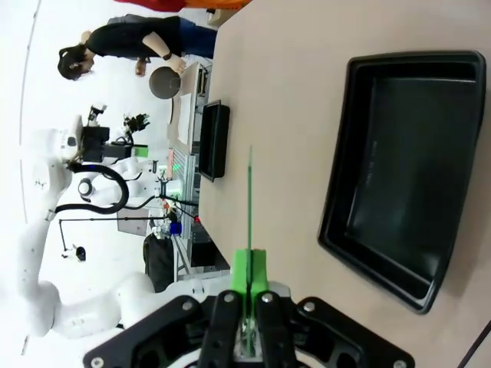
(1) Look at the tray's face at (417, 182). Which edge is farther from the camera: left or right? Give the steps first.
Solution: Normal (right, down, forward): [-0.91, -0.03, -0.42]
Result: The left edge
